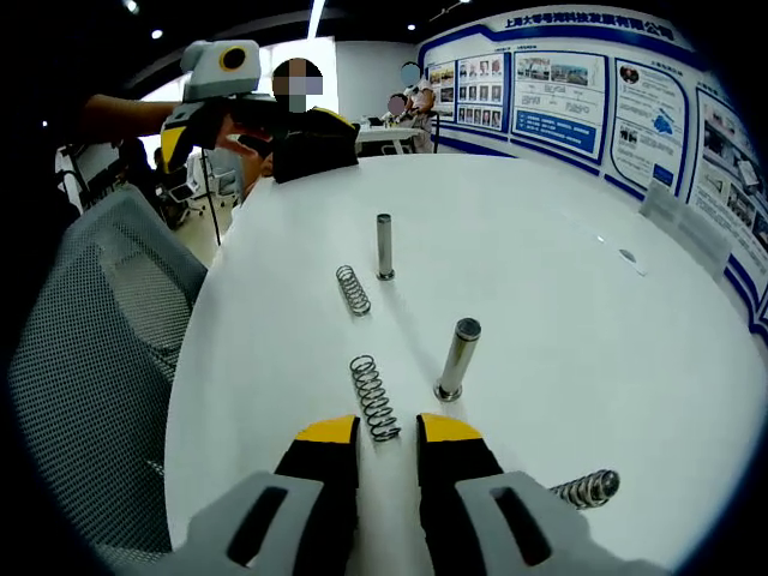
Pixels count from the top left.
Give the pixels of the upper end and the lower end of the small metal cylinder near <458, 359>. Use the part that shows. <472, 318> and <442, 400>
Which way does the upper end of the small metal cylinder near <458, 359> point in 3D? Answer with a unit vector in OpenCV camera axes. [-0.02, -0.77, -0.64]
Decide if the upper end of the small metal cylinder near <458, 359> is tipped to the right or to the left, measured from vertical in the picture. Right.
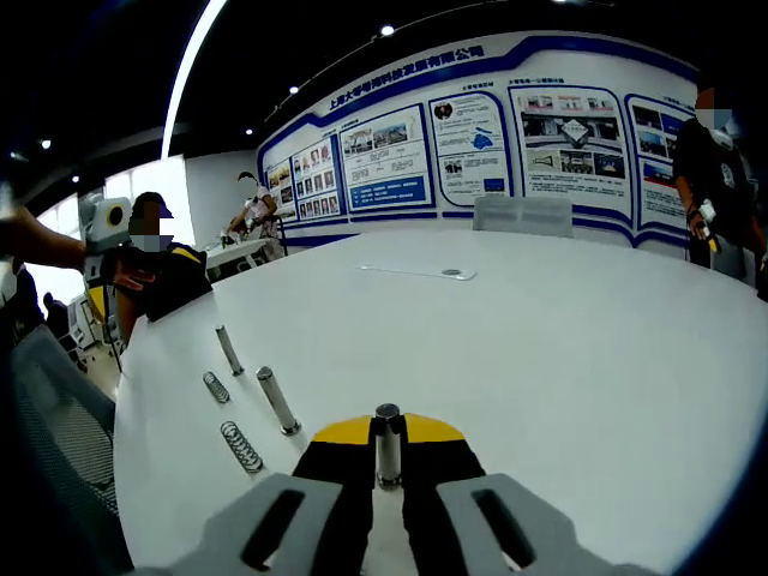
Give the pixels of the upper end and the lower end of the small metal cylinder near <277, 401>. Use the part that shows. <262, 367> and <294, 434>
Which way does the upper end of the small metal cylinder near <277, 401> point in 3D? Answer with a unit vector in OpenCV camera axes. [-0.10, -0.93, -0.35]
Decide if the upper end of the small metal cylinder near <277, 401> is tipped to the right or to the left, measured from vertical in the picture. Left.
